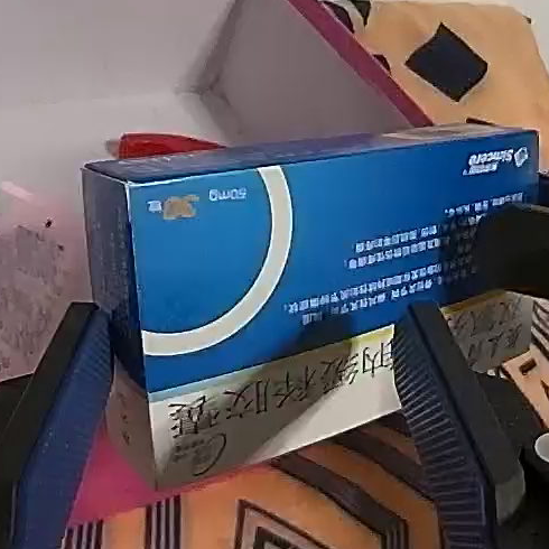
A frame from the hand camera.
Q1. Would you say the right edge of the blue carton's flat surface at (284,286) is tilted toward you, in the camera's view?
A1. No.

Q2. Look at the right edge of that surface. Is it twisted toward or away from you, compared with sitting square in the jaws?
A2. Away from me.

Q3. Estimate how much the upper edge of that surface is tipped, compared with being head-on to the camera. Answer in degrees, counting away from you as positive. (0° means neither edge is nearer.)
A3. -16

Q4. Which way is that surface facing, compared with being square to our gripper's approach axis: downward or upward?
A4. Upward.

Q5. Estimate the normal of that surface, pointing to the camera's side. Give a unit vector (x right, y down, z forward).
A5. (0.51, 0.23, -0.83)

